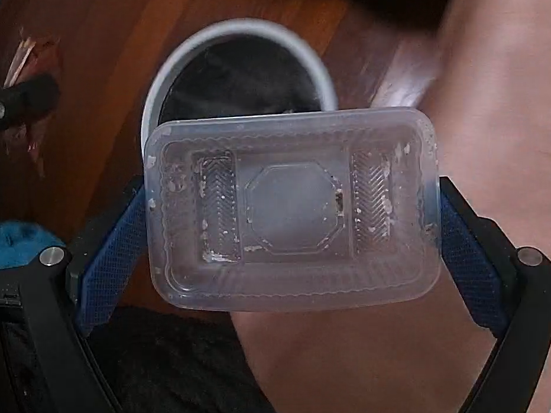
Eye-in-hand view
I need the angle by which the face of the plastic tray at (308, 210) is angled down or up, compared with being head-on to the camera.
8 degrees down
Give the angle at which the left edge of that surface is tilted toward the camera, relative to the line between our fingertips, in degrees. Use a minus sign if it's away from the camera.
-5
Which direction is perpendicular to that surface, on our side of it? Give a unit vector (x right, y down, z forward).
(-0.12, 0.12, -0.99)
